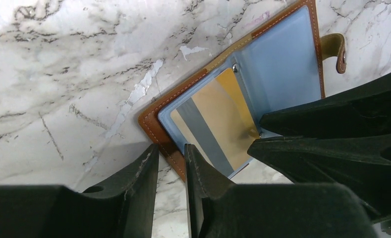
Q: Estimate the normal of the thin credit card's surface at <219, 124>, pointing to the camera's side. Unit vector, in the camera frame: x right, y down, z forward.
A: x=0.45, y=0.31, z=-0.84
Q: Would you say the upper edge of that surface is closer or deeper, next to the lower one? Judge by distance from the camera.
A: Closer.
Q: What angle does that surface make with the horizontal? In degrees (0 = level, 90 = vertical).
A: 2 deg.
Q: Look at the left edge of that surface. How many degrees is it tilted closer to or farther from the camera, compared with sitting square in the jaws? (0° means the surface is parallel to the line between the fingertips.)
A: 23 deg closer to the camera.
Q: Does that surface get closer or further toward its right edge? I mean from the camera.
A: Further.
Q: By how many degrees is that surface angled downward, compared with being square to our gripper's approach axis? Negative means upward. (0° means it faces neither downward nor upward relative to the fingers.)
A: -29
